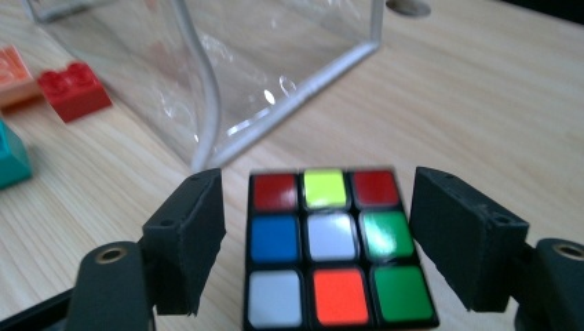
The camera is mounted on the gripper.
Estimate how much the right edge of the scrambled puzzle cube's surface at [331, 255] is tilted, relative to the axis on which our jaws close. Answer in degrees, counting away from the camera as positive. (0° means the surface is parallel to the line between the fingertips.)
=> 0
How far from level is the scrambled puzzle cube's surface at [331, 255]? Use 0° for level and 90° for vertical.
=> 3 degrees
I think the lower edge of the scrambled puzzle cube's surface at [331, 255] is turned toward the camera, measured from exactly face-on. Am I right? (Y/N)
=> Y
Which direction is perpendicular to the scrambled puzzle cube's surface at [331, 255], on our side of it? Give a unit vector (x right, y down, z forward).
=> (0.01, -0.63, -0.78)
